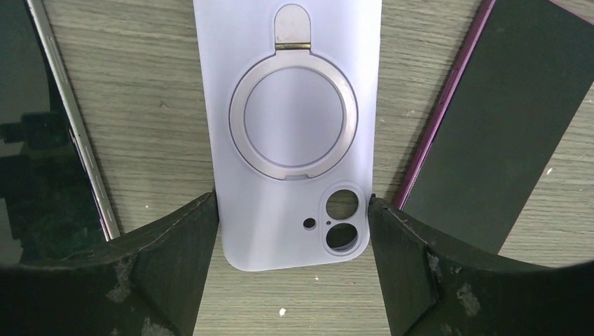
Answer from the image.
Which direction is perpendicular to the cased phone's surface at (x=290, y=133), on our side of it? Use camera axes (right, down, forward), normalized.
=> [0.11, 0.27, -0.96]
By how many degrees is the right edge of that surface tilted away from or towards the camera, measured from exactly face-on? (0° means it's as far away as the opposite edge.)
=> 5 deg away
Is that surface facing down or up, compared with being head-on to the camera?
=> down
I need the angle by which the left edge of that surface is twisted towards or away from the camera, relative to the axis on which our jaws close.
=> 7 deg towards
